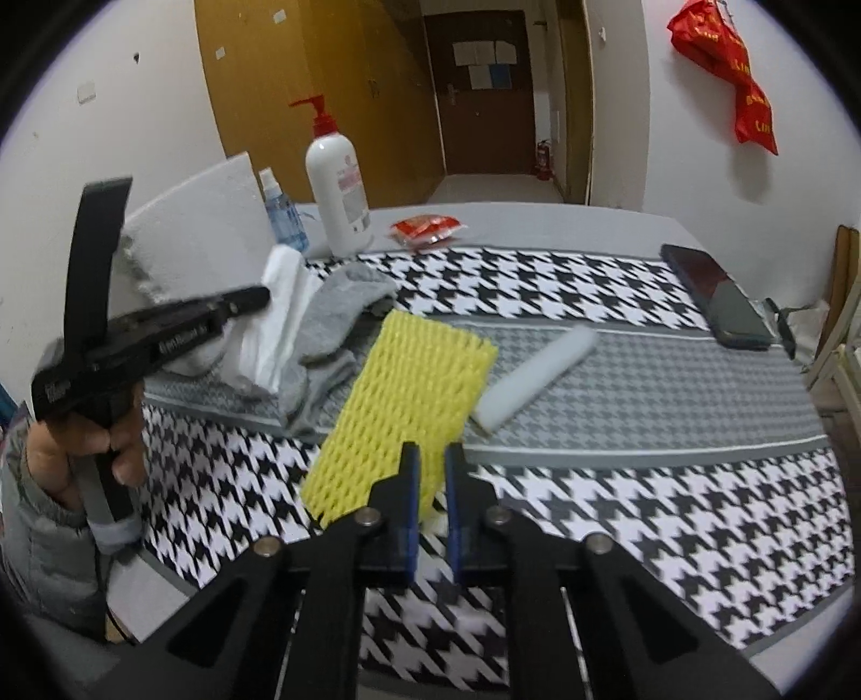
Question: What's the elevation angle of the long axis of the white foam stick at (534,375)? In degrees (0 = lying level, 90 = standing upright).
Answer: 1 deg

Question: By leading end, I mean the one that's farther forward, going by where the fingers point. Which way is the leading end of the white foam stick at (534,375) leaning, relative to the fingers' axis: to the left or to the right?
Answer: To the right

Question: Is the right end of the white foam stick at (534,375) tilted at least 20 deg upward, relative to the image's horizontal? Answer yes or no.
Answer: Yes

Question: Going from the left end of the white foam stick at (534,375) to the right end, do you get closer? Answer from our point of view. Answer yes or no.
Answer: No

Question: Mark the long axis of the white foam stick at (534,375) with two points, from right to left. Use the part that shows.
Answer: (592,327) and (475,422)

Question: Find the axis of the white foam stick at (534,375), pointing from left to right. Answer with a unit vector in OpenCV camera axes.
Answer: x=0.80, y=-0.50, z=0.35

